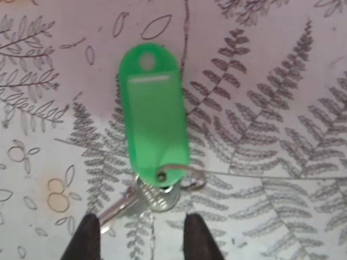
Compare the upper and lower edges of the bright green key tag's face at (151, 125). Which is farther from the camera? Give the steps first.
Normal (right, down, forward): x=-0.02, y=0.34, z=-0.94
Result: The lower edge.
